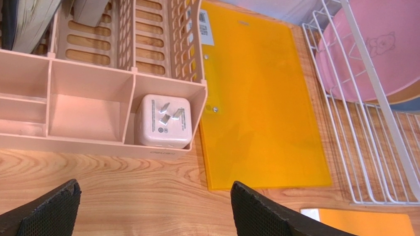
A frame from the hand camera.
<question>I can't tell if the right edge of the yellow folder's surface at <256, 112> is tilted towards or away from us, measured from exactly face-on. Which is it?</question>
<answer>away from us</answer>
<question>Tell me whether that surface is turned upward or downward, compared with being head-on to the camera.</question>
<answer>upward</answer>
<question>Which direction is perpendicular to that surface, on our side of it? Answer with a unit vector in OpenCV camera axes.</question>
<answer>x=0.55, y=-0.39, z=-0.74</answer>
